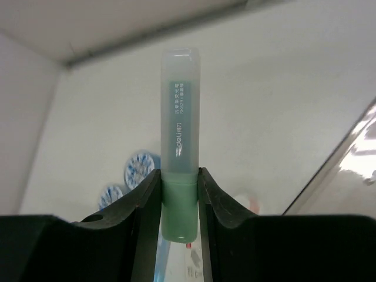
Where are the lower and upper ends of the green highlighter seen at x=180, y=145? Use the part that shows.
x=180, y=242 and x=180, y=48
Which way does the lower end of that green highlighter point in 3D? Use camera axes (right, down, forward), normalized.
[0.00, 1.00, 0.02]
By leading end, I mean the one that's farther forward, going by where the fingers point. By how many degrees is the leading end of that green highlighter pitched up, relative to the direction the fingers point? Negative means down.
41
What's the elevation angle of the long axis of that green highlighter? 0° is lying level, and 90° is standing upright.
16 degrees
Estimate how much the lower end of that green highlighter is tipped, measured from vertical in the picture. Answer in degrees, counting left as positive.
0
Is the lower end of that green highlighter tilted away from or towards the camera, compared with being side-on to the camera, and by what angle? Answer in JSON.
{"direction": "away", "degrees": 2}
